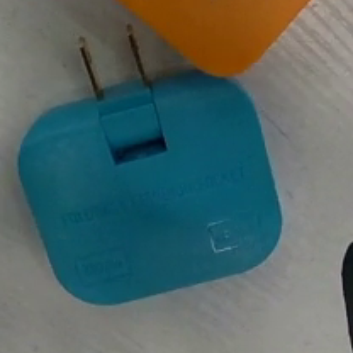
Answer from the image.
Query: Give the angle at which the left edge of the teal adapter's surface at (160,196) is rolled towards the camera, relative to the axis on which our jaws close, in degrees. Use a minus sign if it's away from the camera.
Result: 2
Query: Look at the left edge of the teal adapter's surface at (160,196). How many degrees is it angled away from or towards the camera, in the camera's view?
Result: 0°.
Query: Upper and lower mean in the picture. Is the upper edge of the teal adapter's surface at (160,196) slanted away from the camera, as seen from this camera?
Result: No.
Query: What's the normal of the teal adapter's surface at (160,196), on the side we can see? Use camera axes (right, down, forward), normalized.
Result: x=0.02, y=0.28, z=-0.96
